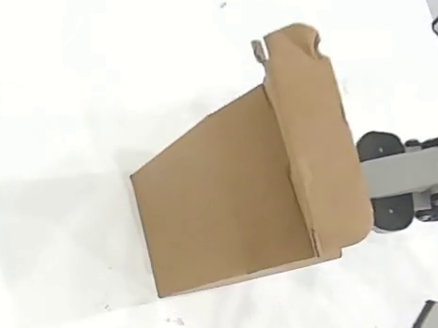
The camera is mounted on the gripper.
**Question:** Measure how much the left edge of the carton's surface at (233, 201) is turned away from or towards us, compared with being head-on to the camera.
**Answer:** 45° away from us.

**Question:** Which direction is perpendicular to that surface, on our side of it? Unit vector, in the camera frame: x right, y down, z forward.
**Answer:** (-0.72, 0.02, -0.69)

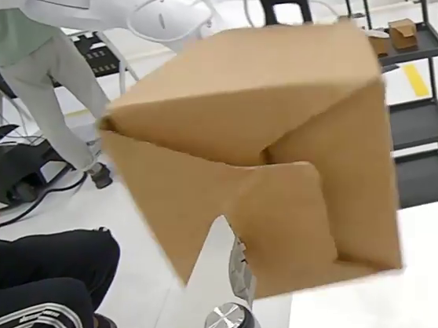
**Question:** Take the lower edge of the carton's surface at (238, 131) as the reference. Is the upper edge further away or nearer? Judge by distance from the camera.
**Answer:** Nearer.

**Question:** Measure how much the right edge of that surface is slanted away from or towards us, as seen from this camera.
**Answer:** 11° towards us.

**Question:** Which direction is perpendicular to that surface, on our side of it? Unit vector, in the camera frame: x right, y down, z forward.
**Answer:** (-0.21, 0.43, -0.88)

